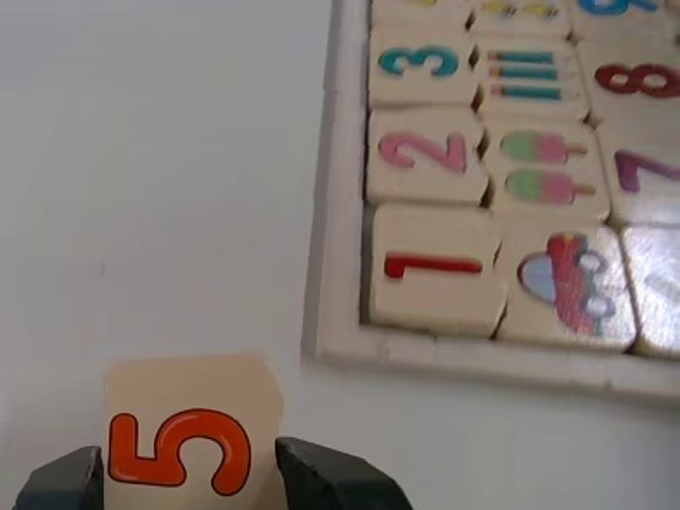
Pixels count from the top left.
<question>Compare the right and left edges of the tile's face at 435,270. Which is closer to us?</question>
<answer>left</answer>
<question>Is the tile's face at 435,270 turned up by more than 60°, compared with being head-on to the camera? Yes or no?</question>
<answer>no</answer>
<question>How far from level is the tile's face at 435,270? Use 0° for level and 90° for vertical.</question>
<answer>1°</answer>
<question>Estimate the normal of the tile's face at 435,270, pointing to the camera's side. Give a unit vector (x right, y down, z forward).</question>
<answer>(0.14, -0.66, -0.74)</answer>
